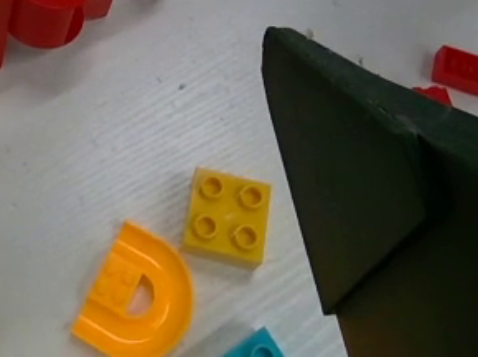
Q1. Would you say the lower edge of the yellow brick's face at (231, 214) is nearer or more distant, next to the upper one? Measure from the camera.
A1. nearer

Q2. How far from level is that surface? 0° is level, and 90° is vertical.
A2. 3°

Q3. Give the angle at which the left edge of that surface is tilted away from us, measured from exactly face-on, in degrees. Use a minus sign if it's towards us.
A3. -10

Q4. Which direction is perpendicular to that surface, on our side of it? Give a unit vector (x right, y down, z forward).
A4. x=0.18, y=-0.22, z=-0.96

